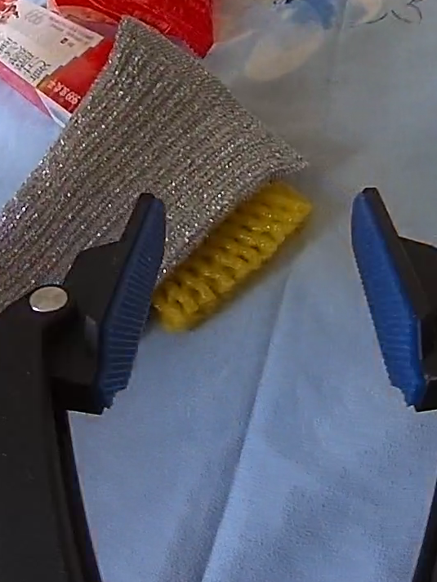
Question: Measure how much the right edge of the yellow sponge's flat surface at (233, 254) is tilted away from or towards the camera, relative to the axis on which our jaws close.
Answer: 11° towards

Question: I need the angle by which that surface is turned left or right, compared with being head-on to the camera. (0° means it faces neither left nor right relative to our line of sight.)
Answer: 14° left

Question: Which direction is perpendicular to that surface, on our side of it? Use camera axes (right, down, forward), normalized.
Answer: x=-0.26, y=-0.23, z=-0.94

